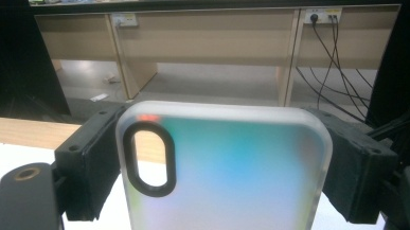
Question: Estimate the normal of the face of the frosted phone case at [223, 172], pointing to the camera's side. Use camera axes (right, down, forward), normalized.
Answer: x=-0.04, y=0.39, z=-0.92

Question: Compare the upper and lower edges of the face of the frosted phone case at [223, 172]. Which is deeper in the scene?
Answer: Lower

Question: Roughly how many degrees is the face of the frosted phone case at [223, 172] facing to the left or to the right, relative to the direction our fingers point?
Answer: 6° left

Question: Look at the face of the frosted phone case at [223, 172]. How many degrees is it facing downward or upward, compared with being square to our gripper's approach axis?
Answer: 2° down

